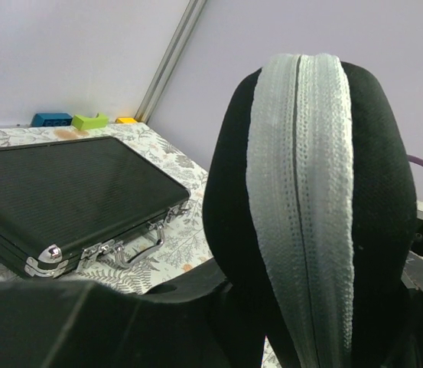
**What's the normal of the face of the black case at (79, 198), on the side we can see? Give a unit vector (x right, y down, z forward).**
x=0.44, y=-0.77, z=-0.46

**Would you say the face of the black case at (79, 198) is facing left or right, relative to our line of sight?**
Right

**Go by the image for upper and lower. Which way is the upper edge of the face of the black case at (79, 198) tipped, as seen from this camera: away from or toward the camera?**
Away

